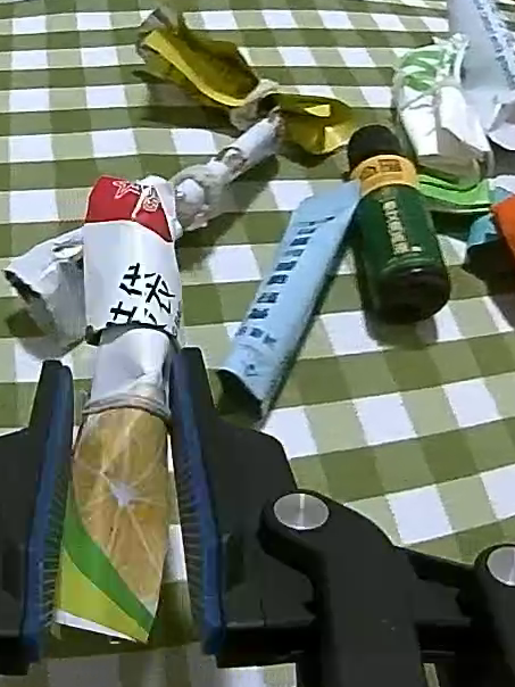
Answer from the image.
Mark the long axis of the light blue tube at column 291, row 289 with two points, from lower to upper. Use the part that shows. column 239, row 402 and column 340, row 175
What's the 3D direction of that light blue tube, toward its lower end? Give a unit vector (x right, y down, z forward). (-0.32, 0.67, -0.67)
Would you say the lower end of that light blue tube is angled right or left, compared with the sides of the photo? left
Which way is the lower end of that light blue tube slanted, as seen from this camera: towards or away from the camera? towards
